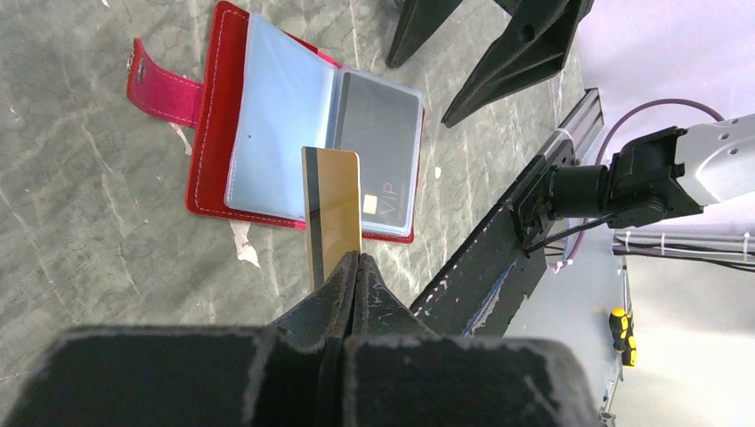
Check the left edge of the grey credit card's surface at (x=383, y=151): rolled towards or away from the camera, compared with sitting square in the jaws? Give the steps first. Normal (right, down, forward): x=0.47, y=-0.02, z=-0.88
Line between the fingertips: x=1.00, y=0.01, z=0.00
Result: towards
